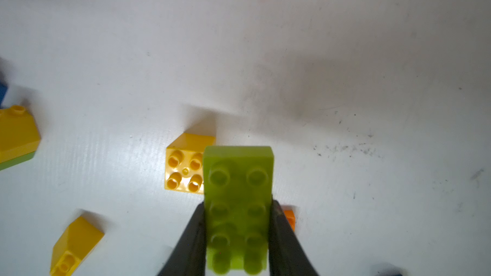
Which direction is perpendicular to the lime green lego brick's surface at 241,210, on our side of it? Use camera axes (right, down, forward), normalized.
(0.11, 0.27, -0.96)

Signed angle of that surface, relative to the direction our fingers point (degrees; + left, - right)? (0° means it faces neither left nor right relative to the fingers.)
-3

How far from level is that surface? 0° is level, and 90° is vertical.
3 degrees

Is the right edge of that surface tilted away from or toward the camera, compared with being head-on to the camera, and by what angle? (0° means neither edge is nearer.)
6 degrees away from the camera

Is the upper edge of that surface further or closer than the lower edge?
Closer

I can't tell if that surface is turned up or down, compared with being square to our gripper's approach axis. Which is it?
Up

